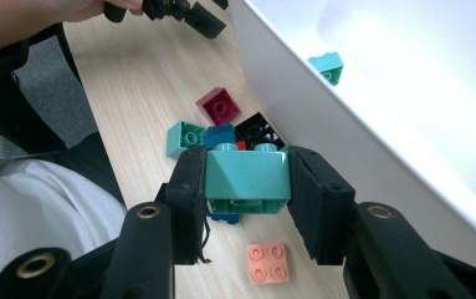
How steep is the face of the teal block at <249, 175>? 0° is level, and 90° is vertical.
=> 11°
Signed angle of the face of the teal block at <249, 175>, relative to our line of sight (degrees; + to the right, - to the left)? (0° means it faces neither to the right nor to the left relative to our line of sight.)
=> 6
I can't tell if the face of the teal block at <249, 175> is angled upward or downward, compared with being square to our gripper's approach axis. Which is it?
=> Up
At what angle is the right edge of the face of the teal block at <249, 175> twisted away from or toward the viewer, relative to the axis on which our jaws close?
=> 0°
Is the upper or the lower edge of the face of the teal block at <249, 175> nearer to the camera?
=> Lower
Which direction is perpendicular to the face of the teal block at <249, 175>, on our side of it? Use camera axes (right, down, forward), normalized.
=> (0.06, -0.32, -0.95)
